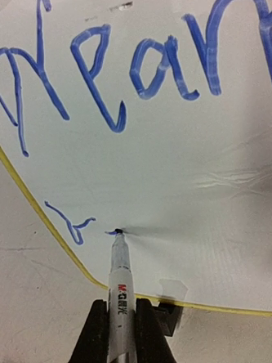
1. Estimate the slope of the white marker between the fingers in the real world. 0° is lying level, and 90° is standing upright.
32 degrees
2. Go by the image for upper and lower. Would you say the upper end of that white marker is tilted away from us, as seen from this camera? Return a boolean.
true
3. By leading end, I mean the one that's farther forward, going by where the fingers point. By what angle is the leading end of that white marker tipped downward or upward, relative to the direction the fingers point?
6 degrees down
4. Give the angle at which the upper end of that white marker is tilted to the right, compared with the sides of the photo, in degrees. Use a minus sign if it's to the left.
-2
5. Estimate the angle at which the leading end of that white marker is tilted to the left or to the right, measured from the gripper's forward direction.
1 degree left
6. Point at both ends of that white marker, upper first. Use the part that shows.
column 119, row 230 and column 123, row 362
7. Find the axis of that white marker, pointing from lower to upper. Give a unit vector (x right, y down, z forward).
(-0.07, -0.39, 0.92)
